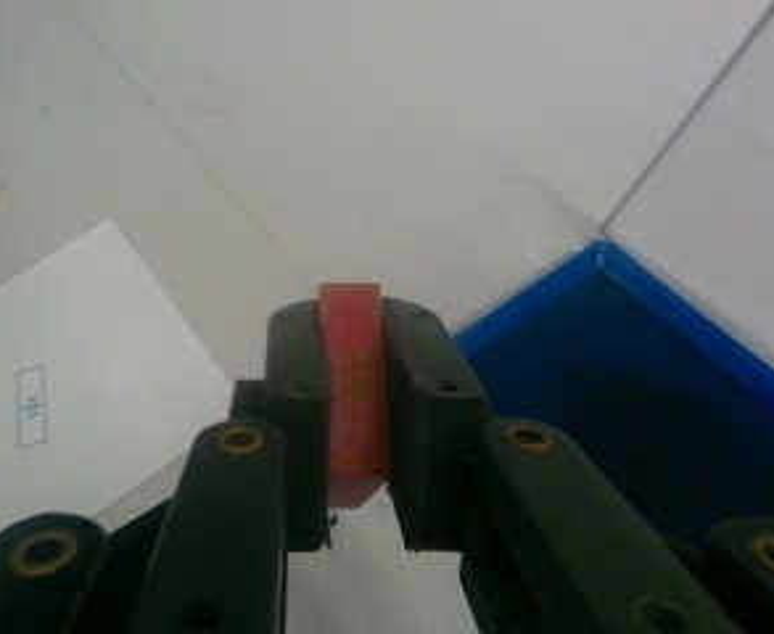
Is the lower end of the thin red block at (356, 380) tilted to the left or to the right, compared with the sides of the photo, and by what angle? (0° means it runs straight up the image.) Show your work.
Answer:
Ends: lower (364, 481); upper (348, 282)
Result: to the right by 4°
